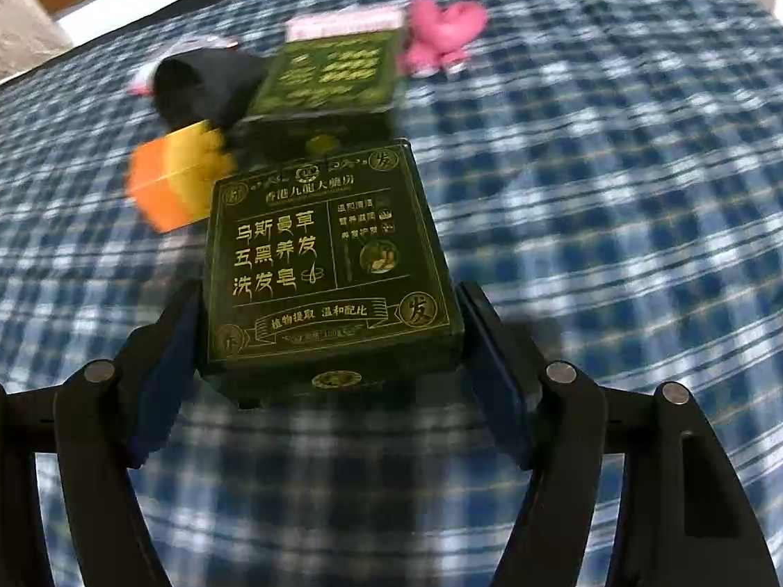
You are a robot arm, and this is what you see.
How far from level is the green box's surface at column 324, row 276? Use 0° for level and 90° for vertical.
5 deg.
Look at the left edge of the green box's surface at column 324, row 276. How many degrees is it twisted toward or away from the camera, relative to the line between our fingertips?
13 deg away from the camera.
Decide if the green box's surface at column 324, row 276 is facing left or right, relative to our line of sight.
Left.
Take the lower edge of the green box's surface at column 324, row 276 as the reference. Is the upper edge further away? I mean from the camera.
Yes.
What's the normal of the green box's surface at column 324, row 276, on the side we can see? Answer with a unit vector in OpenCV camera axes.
x=-0.10, y=-0.39, z=-0.92
